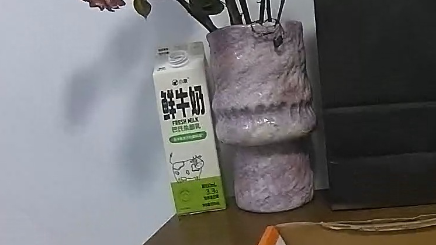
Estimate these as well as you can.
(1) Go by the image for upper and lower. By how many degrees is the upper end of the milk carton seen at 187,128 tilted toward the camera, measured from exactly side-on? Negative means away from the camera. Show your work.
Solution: Ends: upper 176,44; lower 201,212
Axis, lower to upper (right, down, forward): x=-0.14, y=-0.99, z=-0.09
Result: 6
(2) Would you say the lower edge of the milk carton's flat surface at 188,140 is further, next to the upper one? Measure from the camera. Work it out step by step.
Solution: Normal (right, down, forward): x=-0.09, y=0.11, z=-0.99
Result: Yes.
